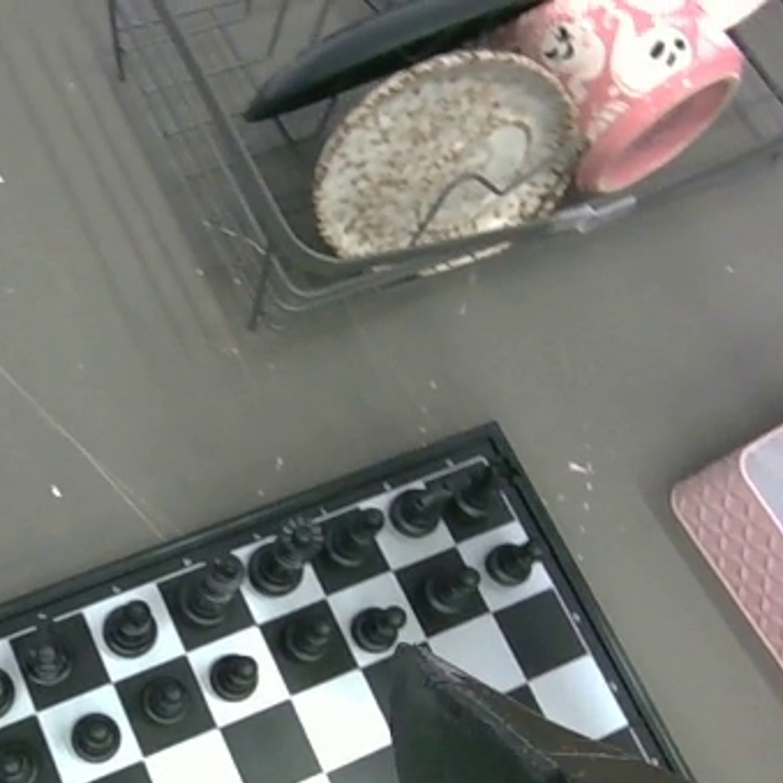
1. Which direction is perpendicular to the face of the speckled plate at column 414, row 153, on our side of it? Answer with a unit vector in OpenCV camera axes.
x=0.56, y=0.73, z=-0.39
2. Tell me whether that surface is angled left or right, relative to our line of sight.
right
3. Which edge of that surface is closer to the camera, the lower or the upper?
upper
